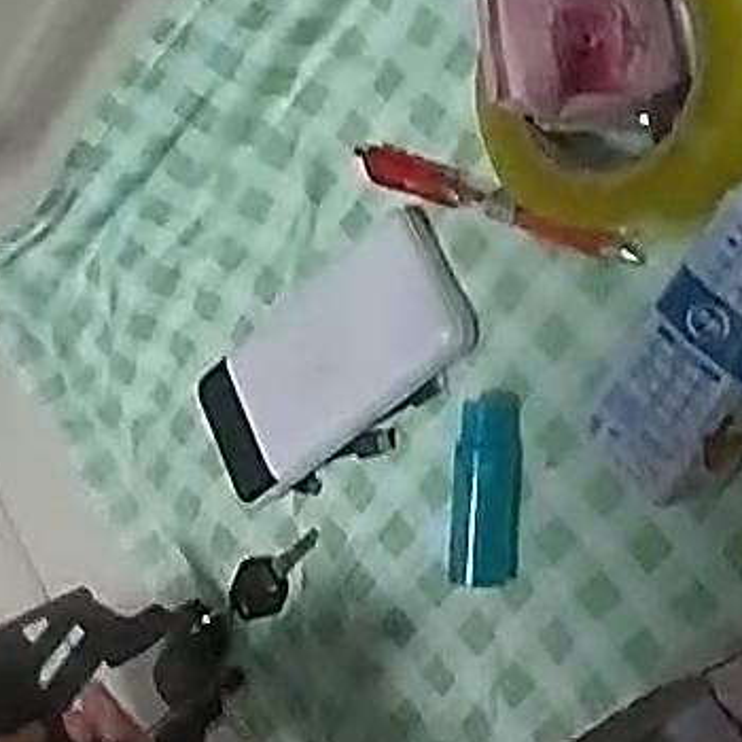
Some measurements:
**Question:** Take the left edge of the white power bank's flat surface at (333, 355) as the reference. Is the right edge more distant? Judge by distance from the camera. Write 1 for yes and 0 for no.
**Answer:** 0

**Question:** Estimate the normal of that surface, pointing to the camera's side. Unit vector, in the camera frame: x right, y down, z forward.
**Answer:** x=-0.60, y=-0.03, z=-0.80

